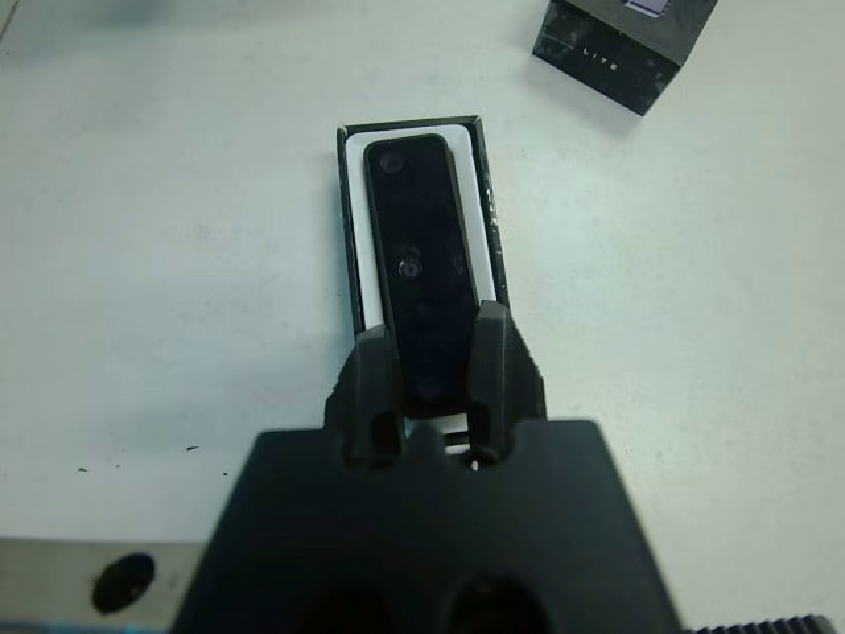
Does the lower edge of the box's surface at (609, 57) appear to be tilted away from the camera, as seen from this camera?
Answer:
Yep.
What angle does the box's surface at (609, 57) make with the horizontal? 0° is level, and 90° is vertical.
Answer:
85 deg.
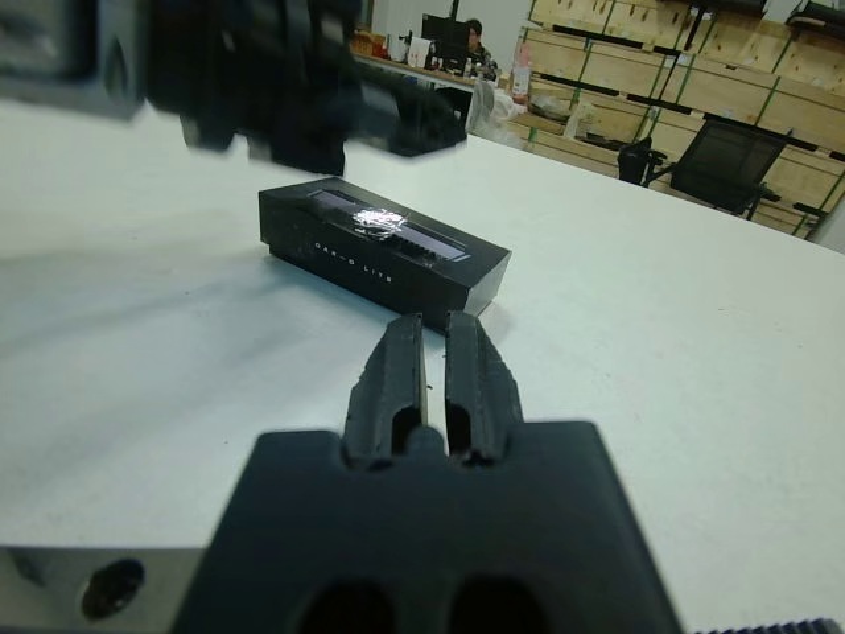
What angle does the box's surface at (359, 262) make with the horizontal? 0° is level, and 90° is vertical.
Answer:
85 deg.
